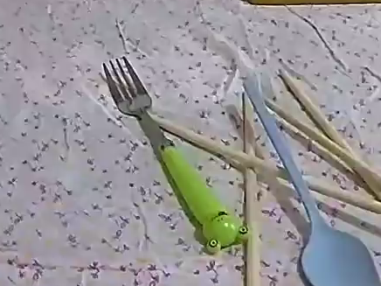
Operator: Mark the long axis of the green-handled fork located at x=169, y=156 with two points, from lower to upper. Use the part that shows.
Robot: x=231, y=248 and x=109, y=61
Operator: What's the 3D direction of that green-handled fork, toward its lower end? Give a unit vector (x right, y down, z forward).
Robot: x=0.39, y=0.53, z=-0.75
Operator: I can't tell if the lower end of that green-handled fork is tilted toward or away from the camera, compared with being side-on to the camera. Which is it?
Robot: toward the camera
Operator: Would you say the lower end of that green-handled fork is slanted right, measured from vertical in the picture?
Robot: yes
